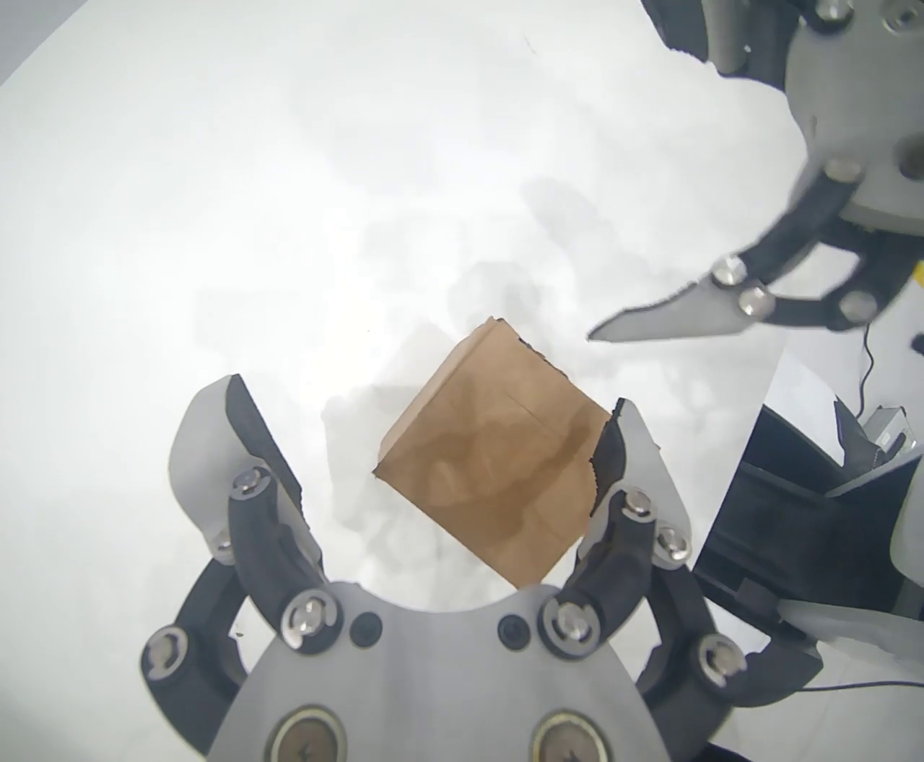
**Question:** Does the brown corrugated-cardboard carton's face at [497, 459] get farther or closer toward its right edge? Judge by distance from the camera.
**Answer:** farther

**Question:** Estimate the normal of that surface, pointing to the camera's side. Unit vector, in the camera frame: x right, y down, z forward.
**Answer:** [0.09, -0.03, -1.00]

